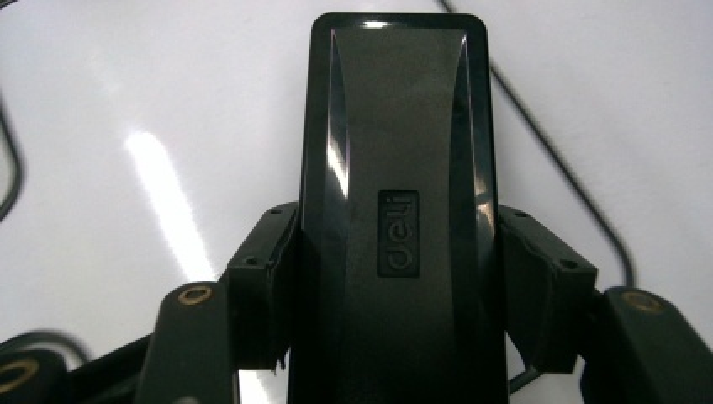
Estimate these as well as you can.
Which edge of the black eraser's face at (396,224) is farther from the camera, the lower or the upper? The upper edge
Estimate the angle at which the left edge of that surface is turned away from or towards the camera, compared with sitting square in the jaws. 3° away from the camera
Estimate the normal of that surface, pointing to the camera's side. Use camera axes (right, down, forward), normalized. (-0.04, -0.25, -0.97)
